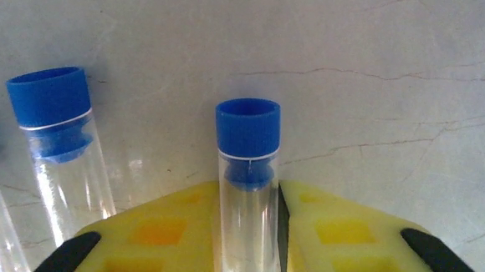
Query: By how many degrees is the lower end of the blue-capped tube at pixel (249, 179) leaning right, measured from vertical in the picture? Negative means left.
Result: 0
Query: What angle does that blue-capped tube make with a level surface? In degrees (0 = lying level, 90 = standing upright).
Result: 5°.
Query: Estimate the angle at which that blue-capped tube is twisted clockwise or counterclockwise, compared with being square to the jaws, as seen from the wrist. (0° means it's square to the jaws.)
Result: 0°.
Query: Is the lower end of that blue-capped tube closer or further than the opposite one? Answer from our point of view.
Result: Further.
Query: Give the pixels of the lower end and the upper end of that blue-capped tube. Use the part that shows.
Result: (249, 271) and (249, 98)
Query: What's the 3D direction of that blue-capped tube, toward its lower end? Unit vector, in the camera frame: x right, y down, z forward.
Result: x=0.01, y=0.88, z=0.48
